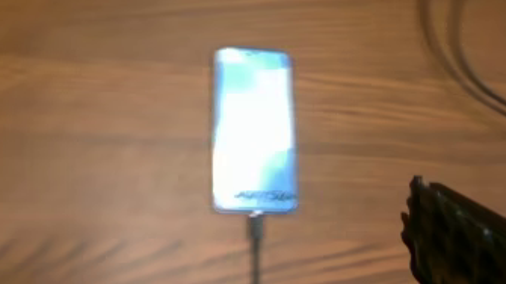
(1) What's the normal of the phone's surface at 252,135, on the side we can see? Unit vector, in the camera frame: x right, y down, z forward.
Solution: (0.27, -0.20, -0.94)
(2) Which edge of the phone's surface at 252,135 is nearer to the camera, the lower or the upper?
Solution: the lower edge
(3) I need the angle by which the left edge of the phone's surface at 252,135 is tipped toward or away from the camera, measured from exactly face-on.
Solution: 16° toward the camera
